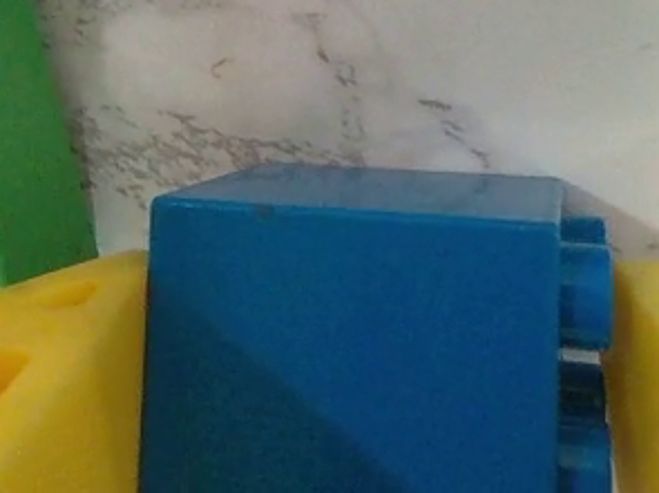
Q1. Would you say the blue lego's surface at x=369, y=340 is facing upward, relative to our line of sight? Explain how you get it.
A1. Normal (right, down, forward): (-0.26, 0.20, -0.95)
Result: No

